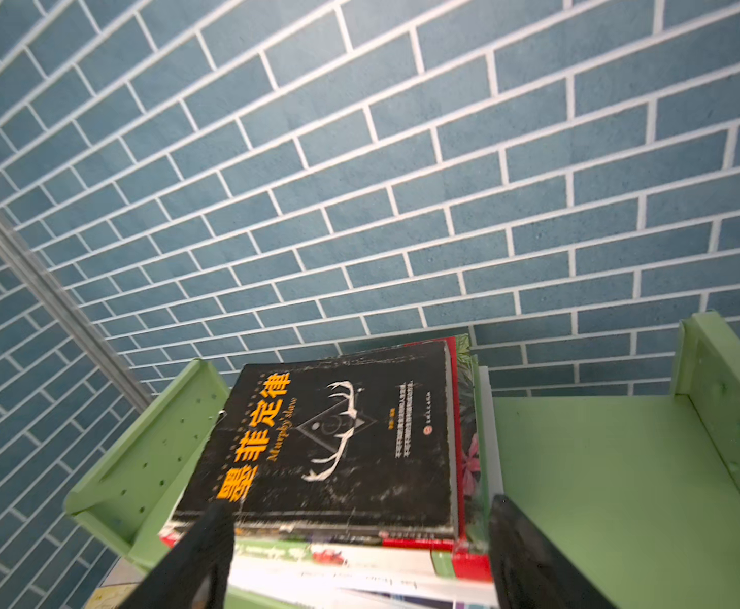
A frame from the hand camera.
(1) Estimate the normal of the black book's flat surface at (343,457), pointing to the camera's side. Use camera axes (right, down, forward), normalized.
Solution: x=-0.31, y=-0.79, z=-0.53
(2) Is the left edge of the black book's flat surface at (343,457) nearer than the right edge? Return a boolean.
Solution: false
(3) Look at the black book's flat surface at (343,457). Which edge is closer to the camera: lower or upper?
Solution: the lower edge
